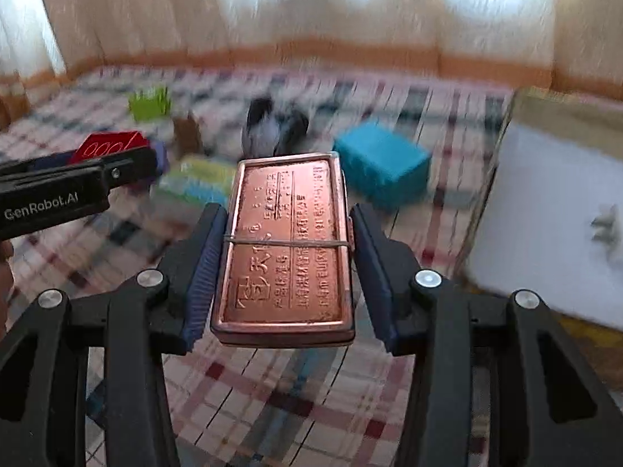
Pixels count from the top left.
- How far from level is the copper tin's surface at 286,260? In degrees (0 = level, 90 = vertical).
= 8°
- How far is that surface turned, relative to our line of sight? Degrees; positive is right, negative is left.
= -7
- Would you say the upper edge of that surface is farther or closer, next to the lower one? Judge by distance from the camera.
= Farther
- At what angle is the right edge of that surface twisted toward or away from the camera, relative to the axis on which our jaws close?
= 6° toward
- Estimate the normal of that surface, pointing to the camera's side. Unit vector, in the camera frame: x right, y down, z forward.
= [-0.05, -0.55, -0.83]
